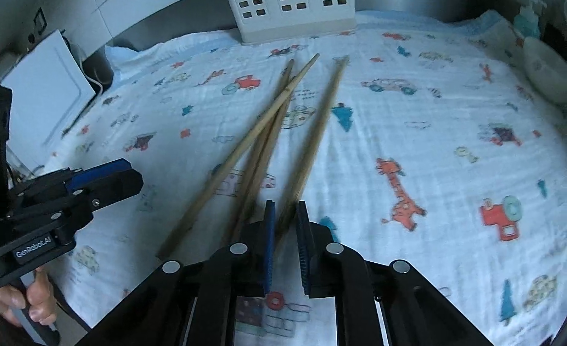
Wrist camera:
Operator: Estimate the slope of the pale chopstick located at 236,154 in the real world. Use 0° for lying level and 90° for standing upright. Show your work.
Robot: Ends: upper 319,54; lower 160,259
Axis, lower to upper (right, down, forward): [0.51, -0.78, 0.36]
Up: [-0.20, -0.55, -0.81]
Result: 2 degrees.
